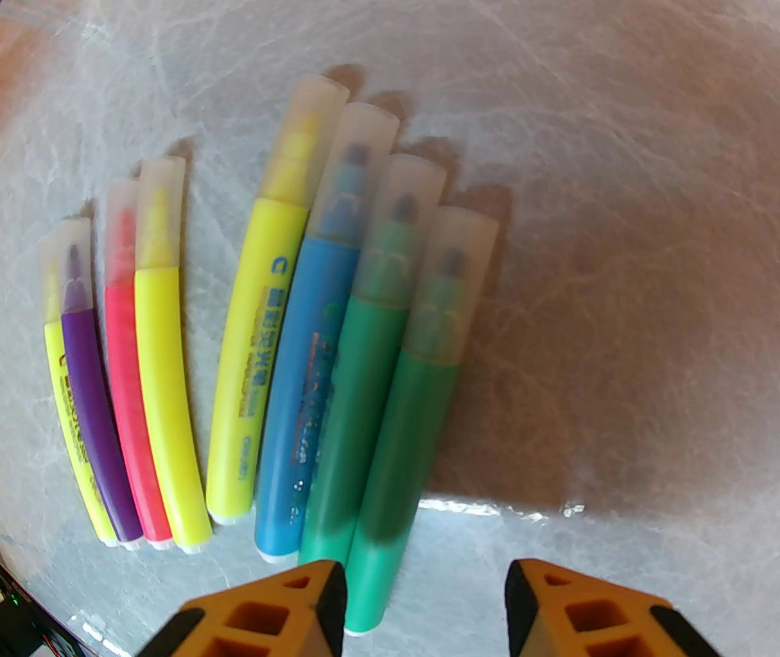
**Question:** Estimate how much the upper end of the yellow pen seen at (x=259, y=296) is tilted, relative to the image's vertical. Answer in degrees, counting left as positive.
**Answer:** -12

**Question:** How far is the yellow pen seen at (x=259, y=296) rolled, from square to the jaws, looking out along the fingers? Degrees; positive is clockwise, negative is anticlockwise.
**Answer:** 16

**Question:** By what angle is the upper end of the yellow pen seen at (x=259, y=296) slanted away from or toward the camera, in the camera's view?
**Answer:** toward by 7 deg

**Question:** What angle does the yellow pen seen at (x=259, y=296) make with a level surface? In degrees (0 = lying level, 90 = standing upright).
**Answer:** 4 deg

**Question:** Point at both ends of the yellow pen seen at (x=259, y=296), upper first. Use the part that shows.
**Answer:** (x=325, y=77) and (x=228, y=525)

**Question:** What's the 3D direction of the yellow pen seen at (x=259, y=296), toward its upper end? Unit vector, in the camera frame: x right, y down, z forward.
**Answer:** [0.24, -0.96, -0.10]

